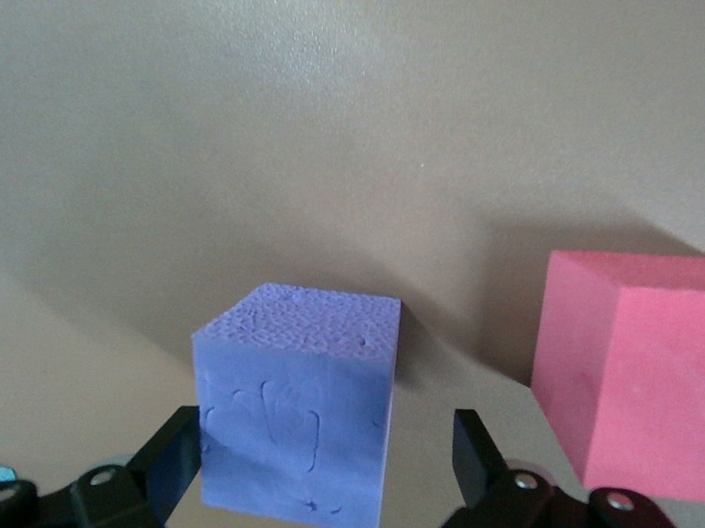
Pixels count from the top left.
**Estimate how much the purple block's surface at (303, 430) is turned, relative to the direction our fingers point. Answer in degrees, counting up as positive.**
-7

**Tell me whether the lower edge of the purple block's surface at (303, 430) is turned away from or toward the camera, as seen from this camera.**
away

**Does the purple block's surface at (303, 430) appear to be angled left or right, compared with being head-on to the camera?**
left

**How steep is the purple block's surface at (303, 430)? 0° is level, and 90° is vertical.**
1 degree

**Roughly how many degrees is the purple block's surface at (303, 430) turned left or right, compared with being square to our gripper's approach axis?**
left by 8 degrees

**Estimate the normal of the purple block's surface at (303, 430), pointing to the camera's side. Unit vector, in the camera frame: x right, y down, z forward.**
(-0.15, 0.19, -0.97)

